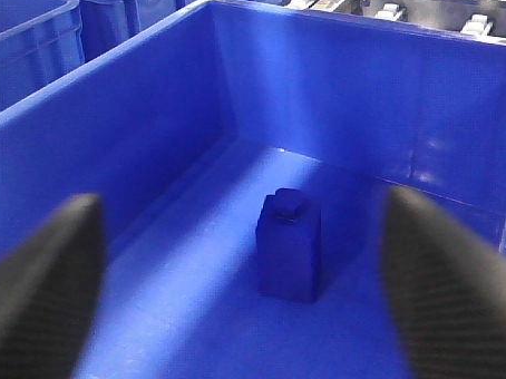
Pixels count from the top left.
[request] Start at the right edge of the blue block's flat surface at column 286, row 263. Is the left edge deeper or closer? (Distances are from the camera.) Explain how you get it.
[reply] Normal (right, down, forward): (-0.24, 0.60, -0.76)
Result: deeper
